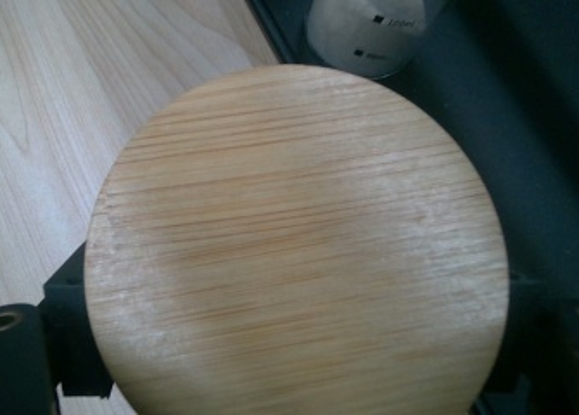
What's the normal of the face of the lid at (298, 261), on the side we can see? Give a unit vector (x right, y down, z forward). (0.15, -0.13, -0.98)
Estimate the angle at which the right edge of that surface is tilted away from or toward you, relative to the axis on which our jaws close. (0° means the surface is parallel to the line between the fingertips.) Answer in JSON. {"direction": "away", "degrees": 1}
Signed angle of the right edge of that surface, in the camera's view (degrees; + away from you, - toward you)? 10
